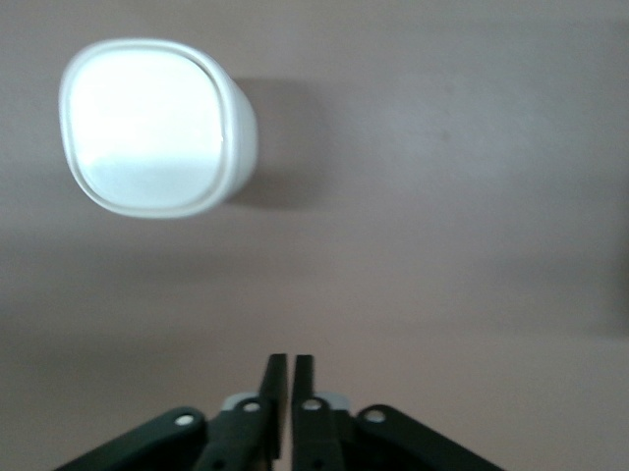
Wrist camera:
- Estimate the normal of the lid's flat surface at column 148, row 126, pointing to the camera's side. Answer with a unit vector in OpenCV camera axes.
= (0.00, 0.28, -0.96)
